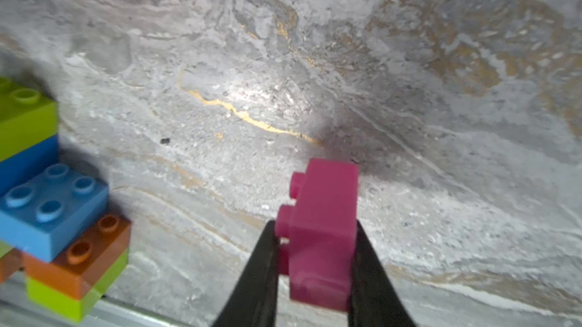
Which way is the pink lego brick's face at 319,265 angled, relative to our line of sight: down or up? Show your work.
Normal (right, down, forward): x=-0.24, y=0.43, z=-0.87
Result: Down
